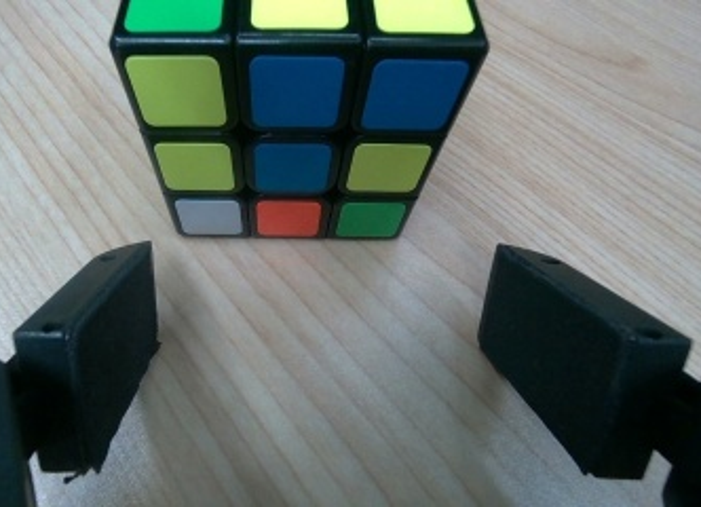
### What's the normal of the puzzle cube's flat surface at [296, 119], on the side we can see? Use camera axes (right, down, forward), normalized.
x=0.07, y=0.88, z=-0.48

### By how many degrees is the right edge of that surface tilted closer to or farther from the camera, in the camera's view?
Farther by 2°

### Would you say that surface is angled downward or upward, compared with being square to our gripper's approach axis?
Down

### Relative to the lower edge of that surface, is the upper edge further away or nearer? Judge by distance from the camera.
Nearer

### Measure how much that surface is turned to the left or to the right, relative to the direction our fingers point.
0°

